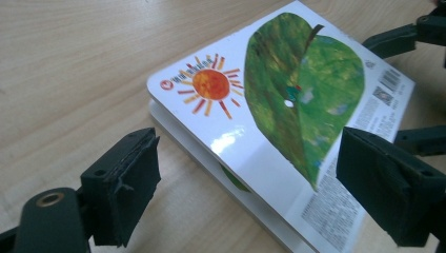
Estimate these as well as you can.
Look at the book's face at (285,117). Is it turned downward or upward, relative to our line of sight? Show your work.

Normal (right, down, forward): [0.23, -0.47, -0.85]
Result: up

